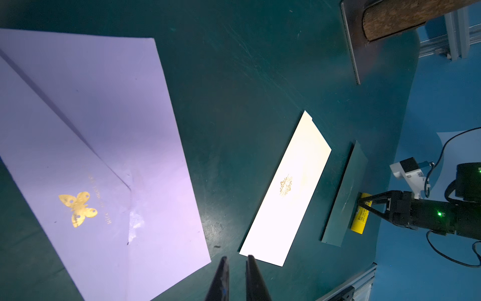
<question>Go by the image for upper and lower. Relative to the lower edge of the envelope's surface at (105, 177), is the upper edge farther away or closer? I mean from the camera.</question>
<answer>closer</answer>
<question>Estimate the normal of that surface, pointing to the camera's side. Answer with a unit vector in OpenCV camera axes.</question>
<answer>(0.56, 0.12, -0.82)</answer>
